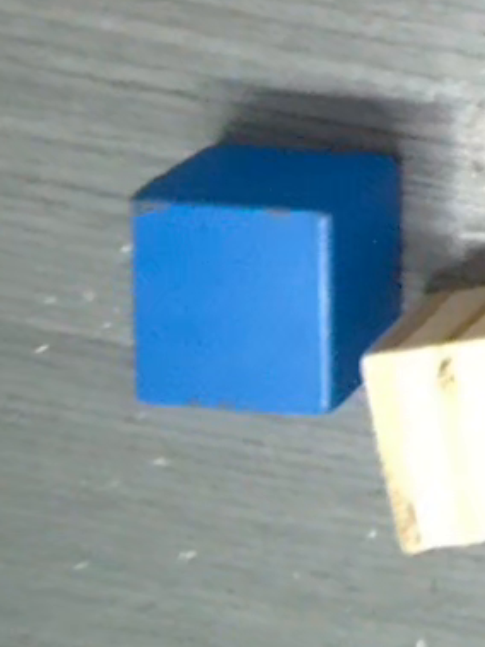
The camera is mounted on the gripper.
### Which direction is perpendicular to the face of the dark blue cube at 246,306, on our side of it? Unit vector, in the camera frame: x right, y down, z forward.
x=-0.56, y=0.47, z=-0.68

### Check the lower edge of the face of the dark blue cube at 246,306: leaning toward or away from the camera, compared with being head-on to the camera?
away

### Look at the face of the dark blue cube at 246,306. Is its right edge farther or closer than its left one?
closer

